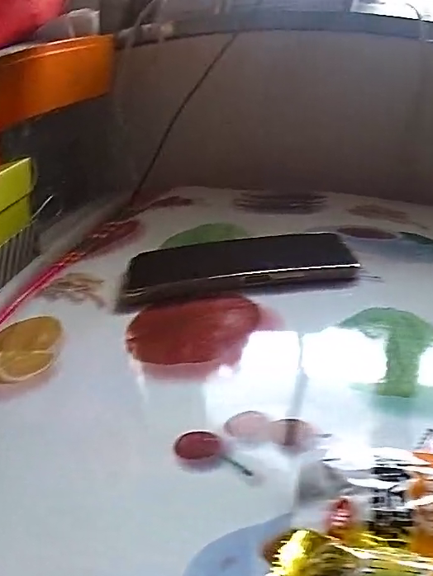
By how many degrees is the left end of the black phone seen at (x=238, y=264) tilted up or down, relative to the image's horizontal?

8 degrees down

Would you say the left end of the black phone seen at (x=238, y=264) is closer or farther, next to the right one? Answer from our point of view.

closer

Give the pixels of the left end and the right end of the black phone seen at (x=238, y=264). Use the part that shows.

(x=120, y=287) and (x=359, y=252)

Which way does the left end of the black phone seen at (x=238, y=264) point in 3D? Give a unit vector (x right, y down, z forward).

[-0.99, 0.13, -0.09]

